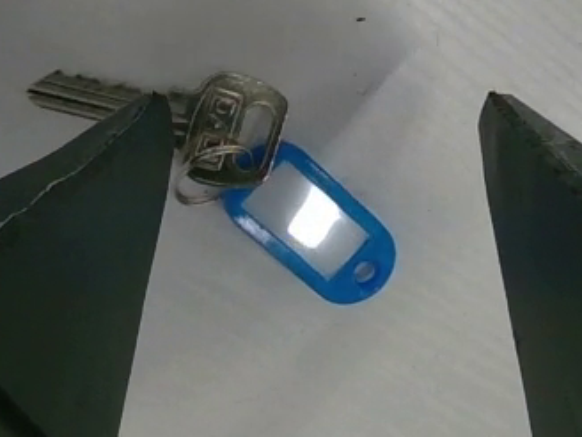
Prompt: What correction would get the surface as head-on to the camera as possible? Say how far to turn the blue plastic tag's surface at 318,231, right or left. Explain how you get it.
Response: Normal (right, down, forward): (0.17, 0.49, -0.85)
Result: turn it left by 13 degrees

